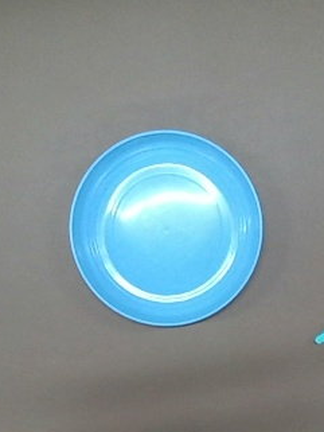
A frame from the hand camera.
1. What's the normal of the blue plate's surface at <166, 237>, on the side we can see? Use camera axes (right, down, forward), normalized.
[-0.05, -0.07, -1.00]
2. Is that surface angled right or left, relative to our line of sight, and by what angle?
3 deg left
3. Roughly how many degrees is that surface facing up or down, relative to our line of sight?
2 deg up
